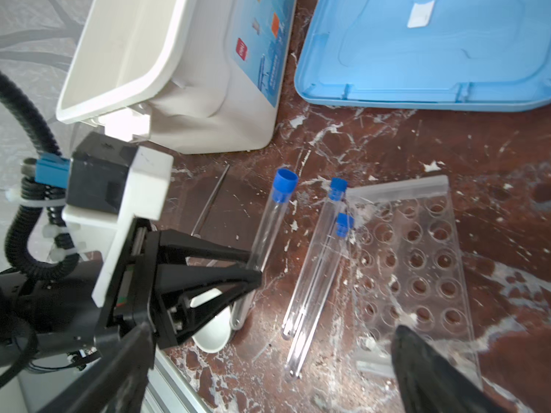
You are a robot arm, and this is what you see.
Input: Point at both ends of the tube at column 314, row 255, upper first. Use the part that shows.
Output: column 341, row 178 and column 285, row 338
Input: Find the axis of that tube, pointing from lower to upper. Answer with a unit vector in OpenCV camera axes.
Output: x=0.36, y=-0.93, z=0.00
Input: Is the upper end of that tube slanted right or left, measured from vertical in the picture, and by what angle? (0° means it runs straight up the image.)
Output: right by 19 degrees
